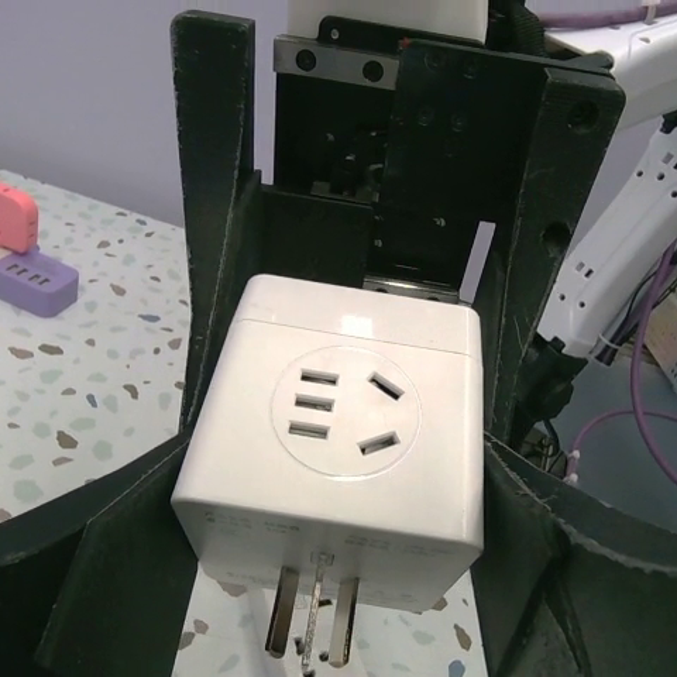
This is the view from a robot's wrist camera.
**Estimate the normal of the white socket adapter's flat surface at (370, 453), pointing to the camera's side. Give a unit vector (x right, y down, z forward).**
x=0.05, y=-0.61, z=-0.79

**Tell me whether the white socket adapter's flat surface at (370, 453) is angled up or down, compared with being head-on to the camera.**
up

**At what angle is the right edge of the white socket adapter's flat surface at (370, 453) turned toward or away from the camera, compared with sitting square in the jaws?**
away by 4 deg

